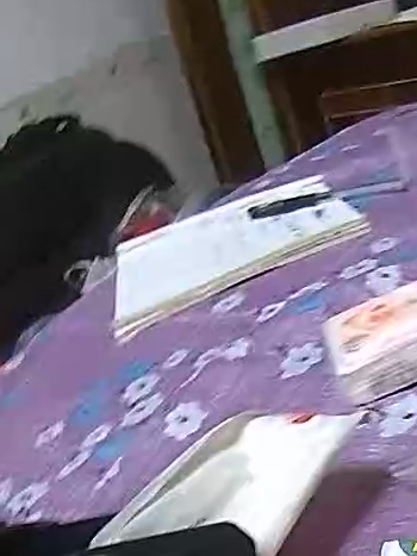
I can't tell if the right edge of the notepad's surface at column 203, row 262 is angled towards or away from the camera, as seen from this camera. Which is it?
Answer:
Towards
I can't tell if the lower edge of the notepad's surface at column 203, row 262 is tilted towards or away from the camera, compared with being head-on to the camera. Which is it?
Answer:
Towards
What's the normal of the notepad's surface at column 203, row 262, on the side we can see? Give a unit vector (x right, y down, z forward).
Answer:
(-0.33, -0.88, -0.33)
